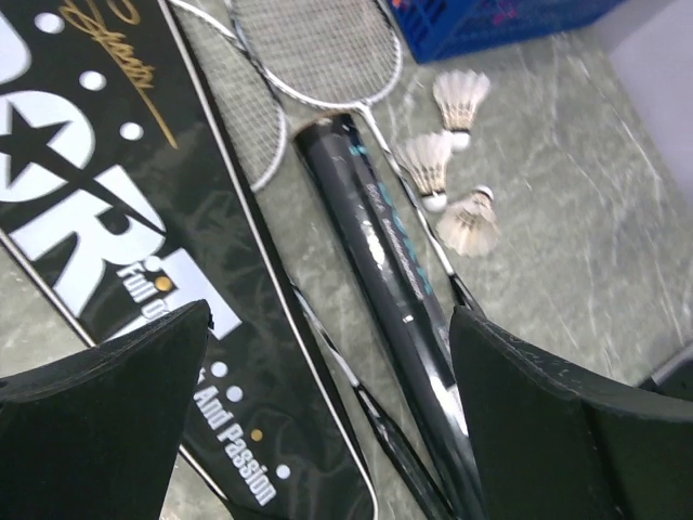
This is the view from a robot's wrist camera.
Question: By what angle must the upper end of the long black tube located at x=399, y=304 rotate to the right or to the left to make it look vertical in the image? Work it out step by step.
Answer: Ends: upper x=325, y=115; lower x=482, y=519
Result: Turn it 21 deg right

